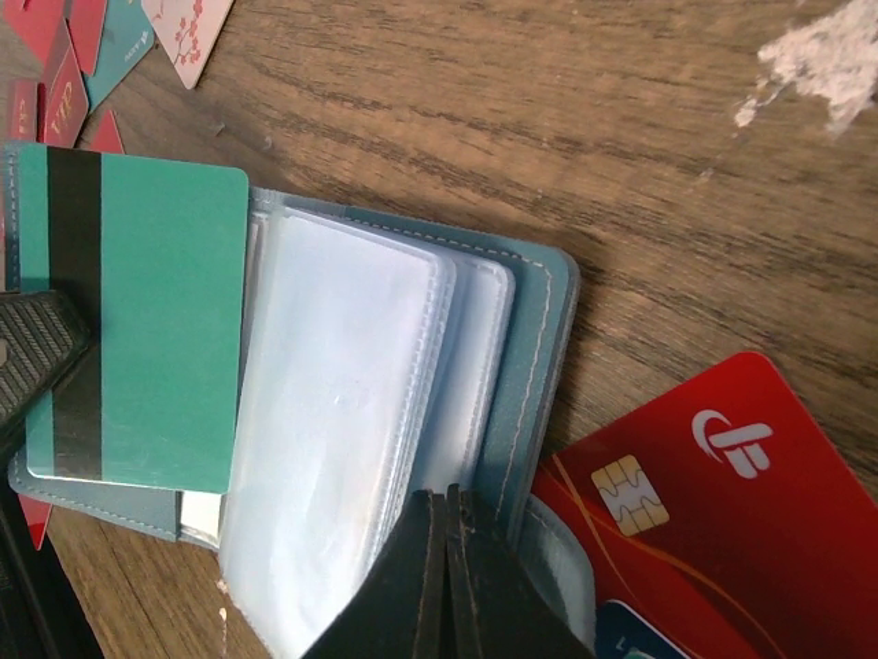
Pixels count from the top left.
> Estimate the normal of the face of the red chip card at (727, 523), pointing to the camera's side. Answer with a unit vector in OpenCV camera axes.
(-0.61, 0.00, -0.79)
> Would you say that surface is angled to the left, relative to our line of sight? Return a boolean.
true
